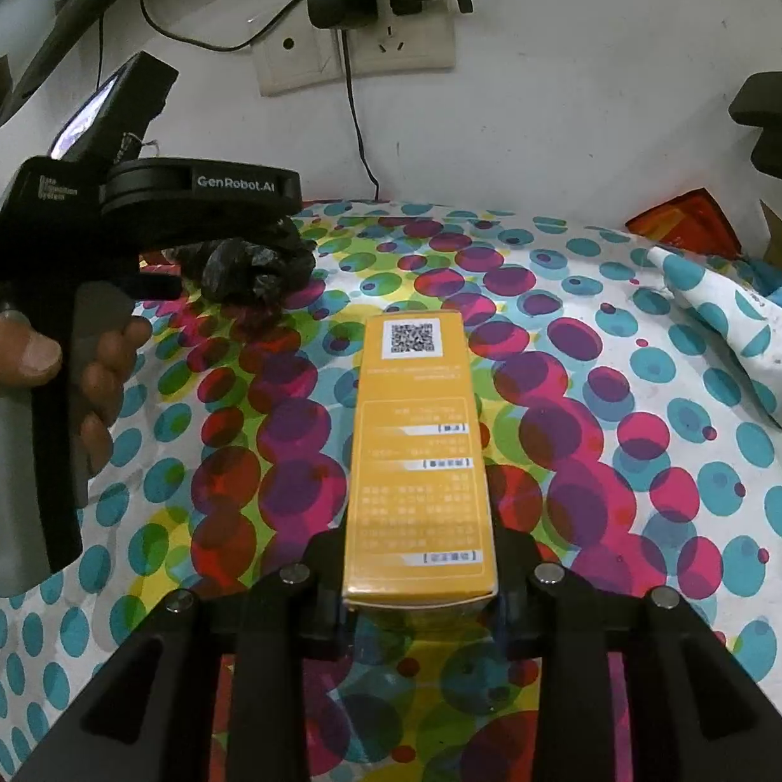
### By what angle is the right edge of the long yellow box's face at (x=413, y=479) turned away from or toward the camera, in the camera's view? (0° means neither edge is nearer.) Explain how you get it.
Normal (right, down, forward): x=-0.06, y=-0.63, z=-0.77
Result: 1° toward

